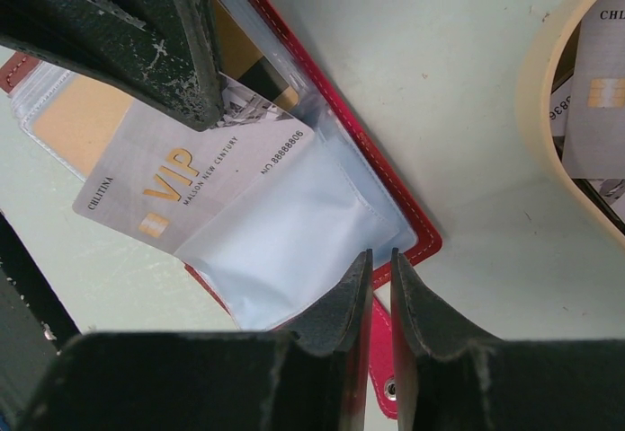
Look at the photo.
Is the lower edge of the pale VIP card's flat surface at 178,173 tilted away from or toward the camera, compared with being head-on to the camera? away
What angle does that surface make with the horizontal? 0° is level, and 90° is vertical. 21°
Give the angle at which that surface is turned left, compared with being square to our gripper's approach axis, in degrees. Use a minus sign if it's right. -7
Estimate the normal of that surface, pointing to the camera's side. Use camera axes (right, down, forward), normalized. (-0.02, 0.61, -0.80)
